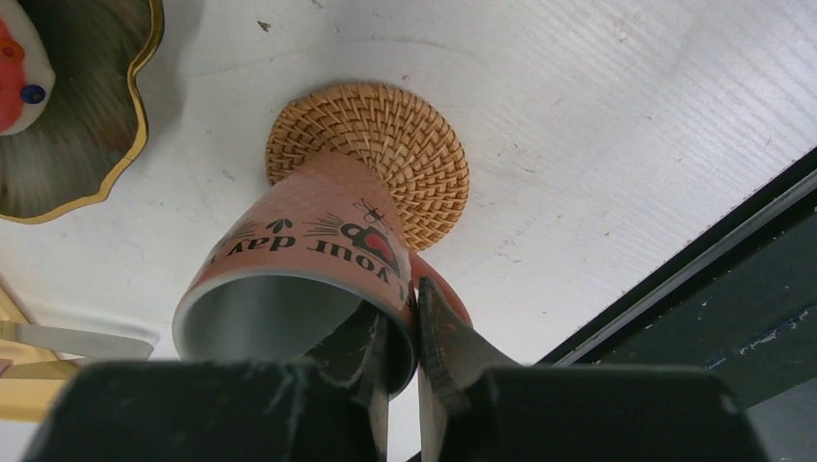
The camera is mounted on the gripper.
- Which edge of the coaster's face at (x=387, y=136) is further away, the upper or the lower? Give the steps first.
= Normal (right, down, forward): [-0.06, 0.58, -0.81]
Result: the lower edge
